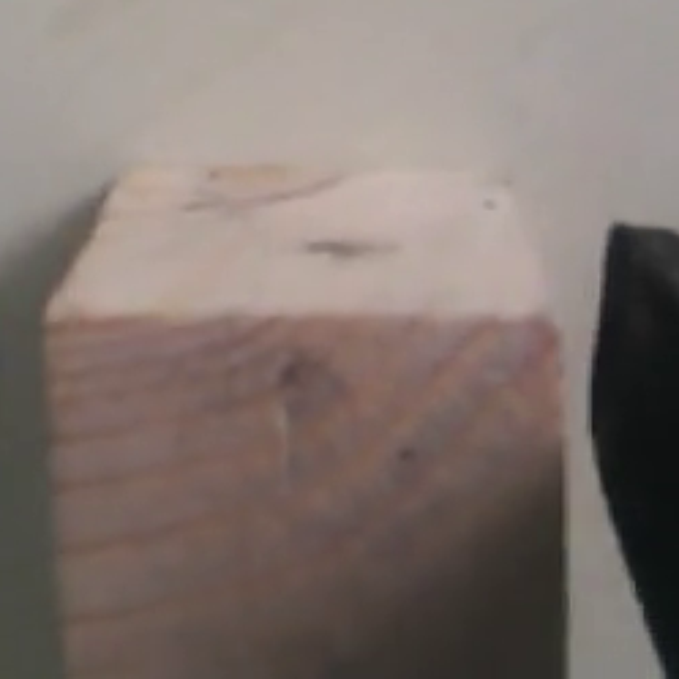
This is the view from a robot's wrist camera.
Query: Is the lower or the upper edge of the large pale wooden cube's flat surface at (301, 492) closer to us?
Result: upper
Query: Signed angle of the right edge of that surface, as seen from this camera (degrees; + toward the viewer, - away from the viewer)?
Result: 2
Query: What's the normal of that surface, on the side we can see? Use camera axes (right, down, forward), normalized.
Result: x=-0.01, y=0.35, z=-0.94
